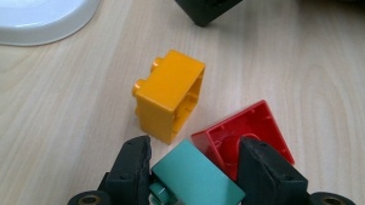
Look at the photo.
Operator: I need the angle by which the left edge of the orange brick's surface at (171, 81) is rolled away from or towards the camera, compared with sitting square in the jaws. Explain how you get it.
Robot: Normal (right, down, forward): (0.07, -0.57, -0.82)
Line between the fingertips: (1.00, 0.00, 0.04)
Result: 2° towards the camera
